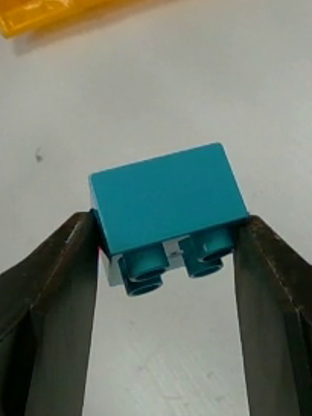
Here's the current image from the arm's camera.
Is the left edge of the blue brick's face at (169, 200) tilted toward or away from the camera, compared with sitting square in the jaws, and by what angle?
3 degrees toward
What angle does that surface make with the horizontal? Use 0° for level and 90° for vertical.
34 degrees
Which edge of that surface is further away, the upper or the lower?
Upper
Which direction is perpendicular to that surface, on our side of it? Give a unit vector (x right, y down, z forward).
(0.02, -0.36, -0.93)
